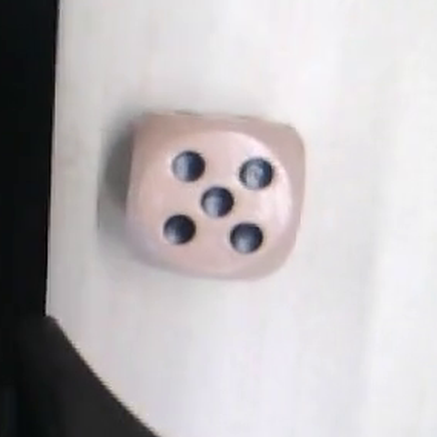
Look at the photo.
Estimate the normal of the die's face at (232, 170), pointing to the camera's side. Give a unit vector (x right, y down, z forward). x=0.12, y=0.14, z=-0.98
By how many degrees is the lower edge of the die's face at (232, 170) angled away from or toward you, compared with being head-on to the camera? Away by 4°
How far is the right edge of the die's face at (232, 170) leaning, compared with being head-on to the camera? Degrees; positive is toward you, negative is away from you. -8
